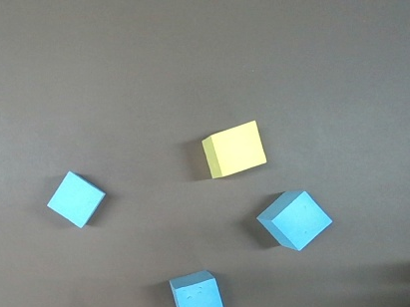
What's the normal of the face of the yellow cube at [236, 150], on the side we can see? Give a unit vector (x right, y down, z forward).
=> x=0.21, y=-0.08, z=-0.97
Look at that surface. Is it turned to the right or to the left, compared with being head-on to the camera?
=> right
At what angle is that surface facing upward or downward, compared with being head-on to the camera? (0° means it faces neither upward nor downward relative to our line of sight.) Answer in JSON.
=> {"direction": "up", "degrees": 5}
